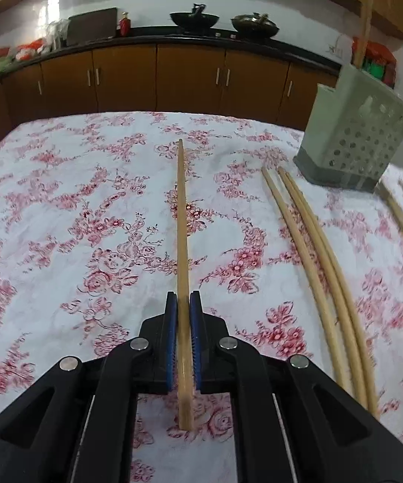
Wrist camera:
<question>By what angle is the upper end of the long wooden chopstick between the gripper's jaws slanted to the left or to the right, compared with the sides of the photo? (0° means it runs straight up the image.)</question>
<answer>Left by 1 degree.</answer>
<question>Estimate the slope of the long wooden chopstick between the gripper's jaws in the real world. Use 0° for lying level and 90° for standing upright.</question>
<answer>0 degrees.</answer>
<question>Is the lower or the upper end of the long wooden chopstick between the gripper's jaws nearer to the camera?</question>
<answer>Lower.</answer>
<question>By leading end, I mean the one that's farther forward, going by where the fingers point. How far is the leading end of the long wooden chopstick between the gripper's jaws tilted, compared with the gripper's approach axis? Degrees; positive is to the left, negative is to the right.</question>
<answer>1</answer>
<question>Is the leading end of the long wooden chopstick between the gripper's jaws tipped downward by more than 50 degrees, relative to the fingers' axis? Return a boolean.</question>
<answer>False</answer>
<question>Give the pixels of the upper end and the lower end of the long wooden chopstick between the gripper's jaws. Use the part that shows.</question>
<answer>(180,139) and (186,430)</answer>
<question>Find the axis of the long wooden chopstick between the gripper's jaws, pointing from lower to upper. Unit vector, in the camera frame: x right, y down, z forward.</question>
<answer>x=-0.07, y=-0.78, z=0.62</answer>
